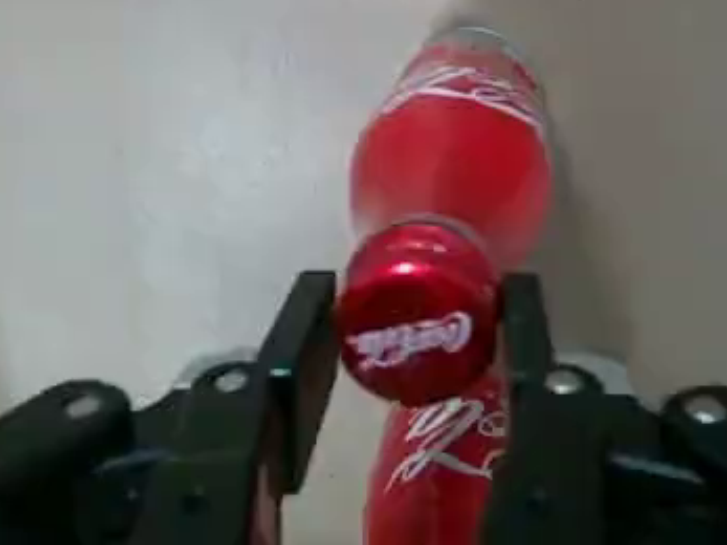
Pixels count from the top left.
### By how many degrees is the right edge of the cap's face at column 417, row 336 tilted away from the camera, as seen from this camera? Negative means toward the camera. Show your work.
Normal (right, down, forward): [-0.20, 0.38, -0.90]
Result: -9

